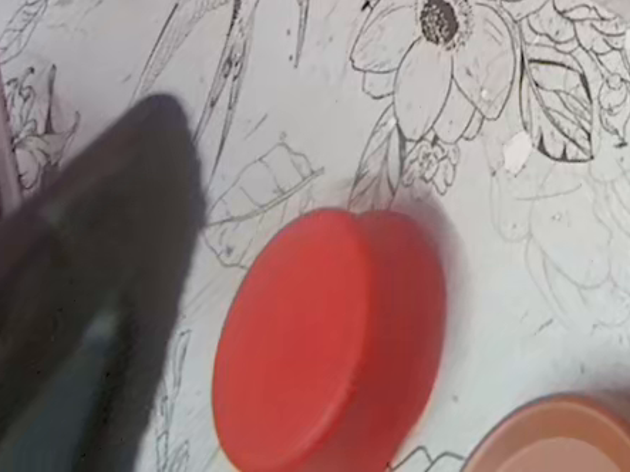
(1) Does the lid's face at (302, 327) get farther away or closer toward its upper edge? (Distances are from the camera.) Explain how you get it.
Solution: Normal (right, down, forward): x=-0.69, y=-0.21, z=-0.69
Result: farther away
